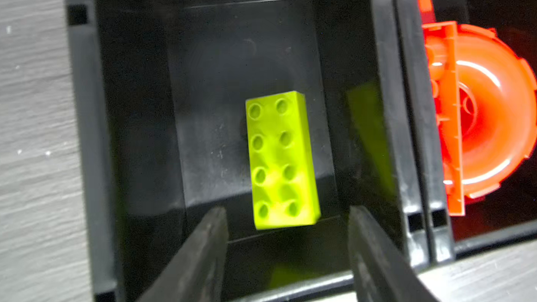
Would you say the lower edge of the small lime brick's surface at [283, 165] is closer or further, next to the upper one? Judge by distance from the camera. Further
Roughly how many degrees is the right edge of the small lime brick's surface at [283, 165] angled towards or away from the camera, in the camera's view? 15° towards
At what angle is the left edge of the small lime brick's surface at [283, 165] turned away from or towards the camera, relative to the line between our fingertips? 15° away
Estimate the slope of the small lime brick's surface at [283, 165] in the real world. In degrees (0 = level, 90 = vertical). 22°
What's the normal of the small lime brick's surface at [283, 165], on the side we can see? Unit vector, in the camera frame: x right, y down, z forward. x=-0.31, y=0.14, z=-0.94
